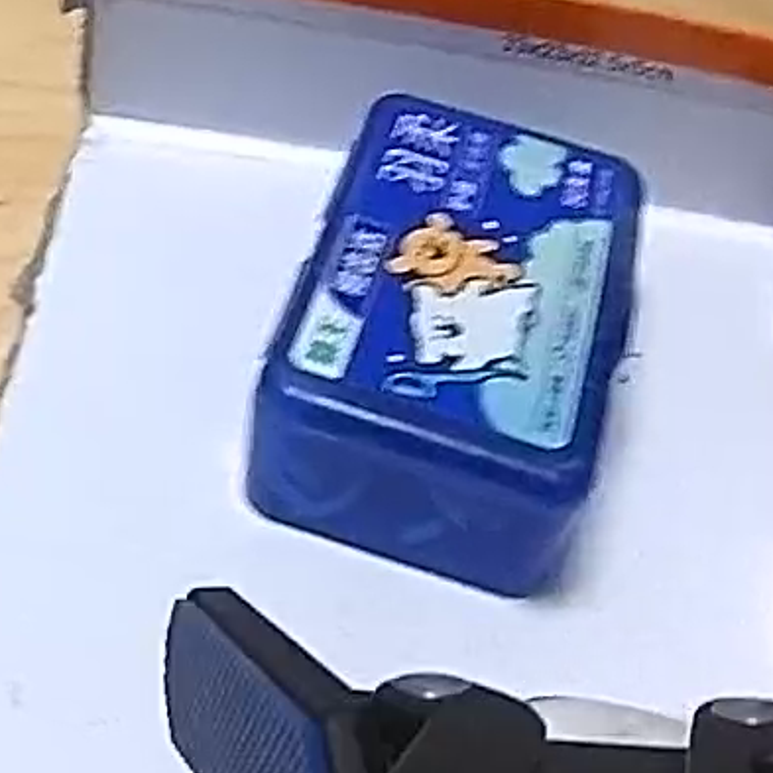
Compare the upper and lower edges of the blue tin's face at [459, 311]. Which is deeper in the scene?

The upper edge

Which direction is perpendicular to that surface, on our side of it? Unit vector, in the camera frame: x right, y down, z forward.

[0.18, -0.66, -0.73]

